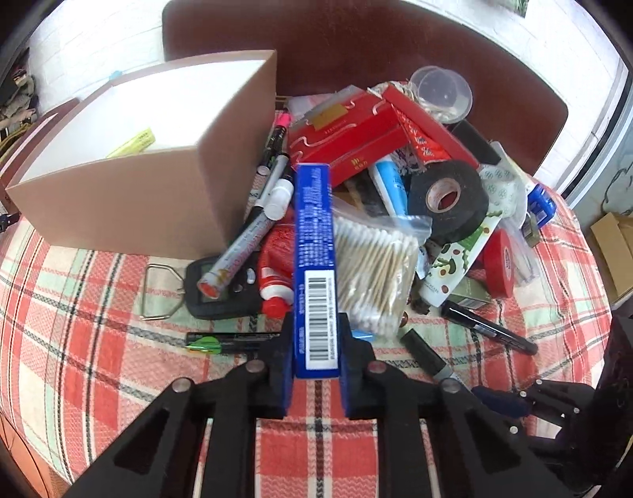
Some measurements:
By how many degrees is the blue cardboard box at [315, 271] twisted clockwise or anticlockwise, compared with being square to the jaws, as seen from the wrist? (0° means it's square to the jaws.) anticlockwise by 2°
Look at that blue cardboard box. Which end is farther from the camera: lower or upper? upper
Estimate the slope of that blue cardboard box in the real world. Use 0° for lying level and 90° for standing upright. 14°
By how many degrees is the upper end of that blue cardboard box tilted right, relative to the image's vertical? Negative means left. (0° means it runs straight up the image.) -1
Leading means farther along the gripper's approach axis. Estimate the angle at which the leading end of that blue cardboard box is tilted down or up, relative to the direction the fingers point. up by 55°
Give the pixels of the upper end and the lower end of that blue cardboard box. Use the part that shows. [312, 163] and [317, 379]
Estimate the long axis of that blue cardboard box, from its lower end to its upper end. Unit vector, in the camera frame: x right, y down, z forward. x=-0.02, y=-0.93, z=0.37
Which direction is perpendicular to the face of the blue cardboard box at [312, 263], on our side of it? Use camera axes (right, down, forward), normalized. x=0.13, y=-0.36, z=-0.92
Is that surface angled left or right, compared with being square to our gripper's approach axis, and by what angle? right by 9°
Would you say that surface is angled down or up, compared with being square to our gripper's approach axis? up
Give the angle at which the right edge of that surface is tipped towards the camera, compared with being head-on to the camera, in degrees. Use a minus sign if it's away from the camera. -7
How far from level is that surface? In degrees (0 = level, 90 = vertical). 14°
